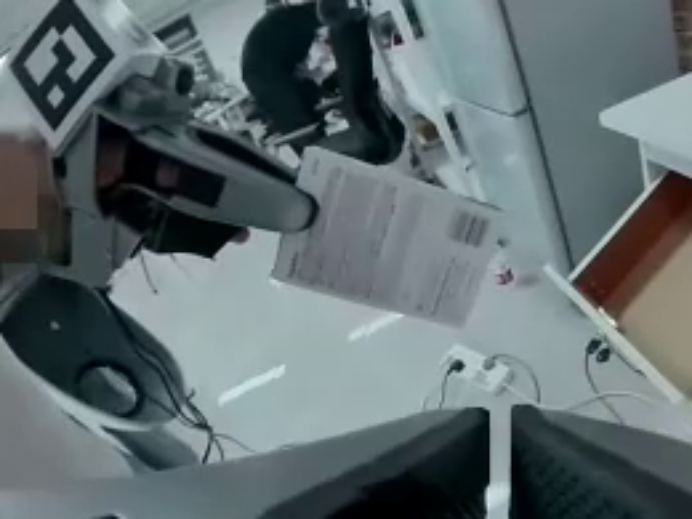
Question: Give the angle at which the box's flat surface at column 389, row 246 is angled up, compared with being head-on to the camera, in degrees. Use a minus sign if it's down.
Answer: -16

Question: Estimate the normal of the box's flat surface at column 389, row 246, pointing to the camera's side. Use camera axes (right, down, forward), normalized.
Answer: (-0.12, 0.31, -0.94)

